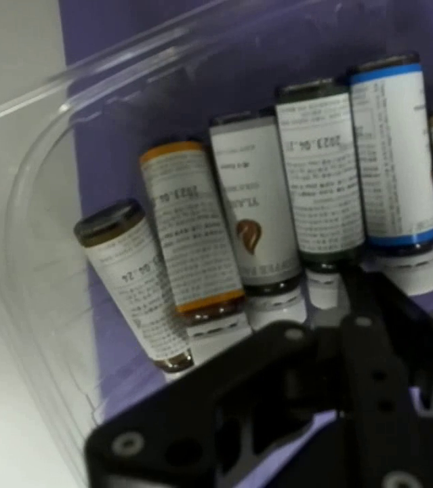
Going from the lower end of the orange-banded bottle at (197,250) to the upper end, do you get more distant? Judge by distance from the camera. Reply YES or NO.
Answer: NO
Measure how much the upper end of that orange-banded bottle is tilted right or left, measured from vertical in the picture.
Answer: 14° left
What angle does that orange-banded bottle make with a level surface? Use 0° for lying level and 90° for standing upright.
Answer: 1°
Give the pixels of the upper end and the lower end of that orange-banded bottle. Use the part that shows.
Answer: (169,142) and (224,356)
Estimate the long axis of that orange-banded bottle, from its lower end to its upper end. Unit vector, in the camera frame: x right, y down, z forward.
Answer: x=-0.23, y=-0.95, z=-0.19
